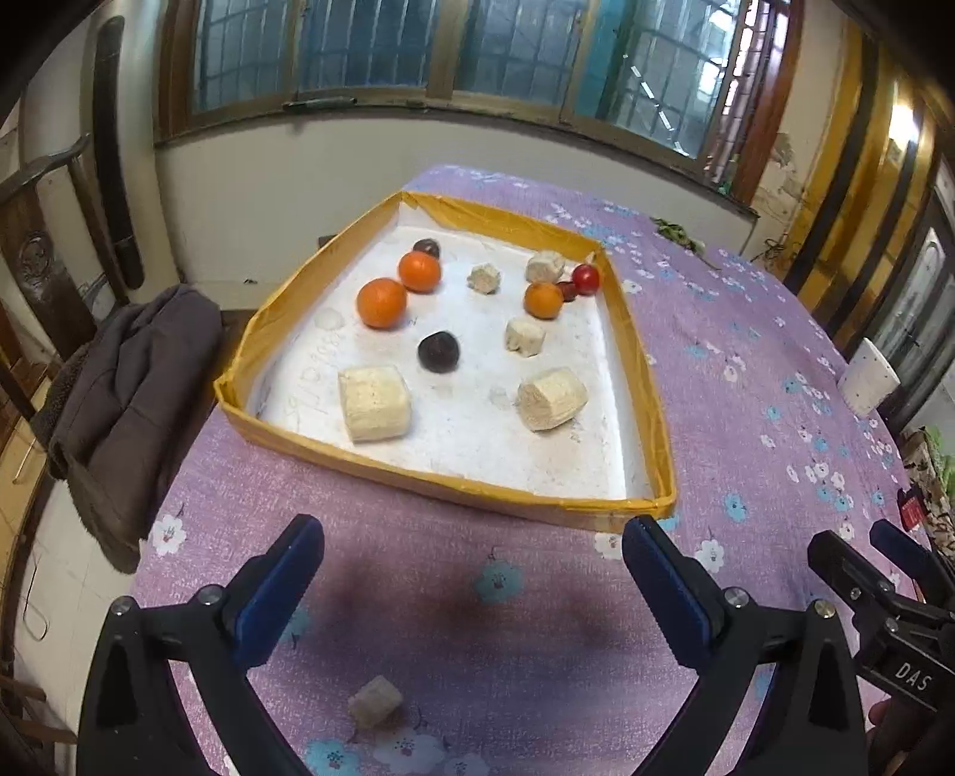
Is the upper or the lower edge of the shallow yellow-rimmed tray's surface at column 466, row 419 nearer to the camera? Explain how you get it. Normal (right, down, forward): [0.22, -0.68, -0.70]
Result: The lower edge.
